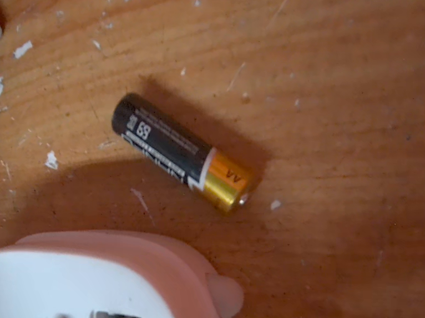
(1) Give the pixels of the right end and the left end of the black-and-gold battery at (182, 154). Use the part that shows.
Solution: (247, 200) and (116, 106)
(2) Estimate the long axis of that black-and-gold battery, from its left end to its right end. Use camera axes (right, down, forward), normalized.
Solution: (0.80, 0.53, -0.29)
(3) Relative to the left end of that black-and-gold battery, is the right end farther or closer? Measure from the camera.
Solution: closer
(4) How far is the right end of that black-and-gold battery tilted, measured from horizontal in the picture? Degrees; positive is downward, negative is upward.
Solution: 36
